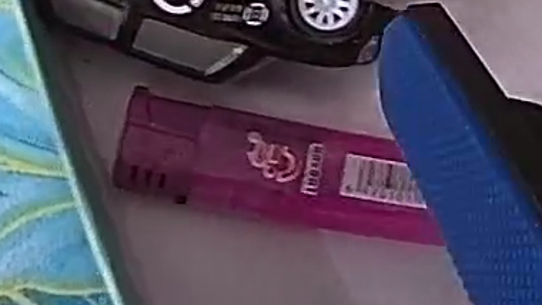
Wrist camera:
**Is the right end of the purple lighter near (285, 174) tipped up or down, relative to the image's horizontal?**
Down.

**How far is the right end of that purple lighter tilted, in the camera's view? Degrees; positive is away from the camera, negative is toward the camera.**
7

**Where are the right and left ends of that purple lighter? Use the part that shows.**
(452, 206) and (119, 132)

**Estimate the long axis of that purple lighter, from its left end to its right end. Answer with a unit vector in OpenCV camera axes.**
x=0.97, y=0.24, z=0.09

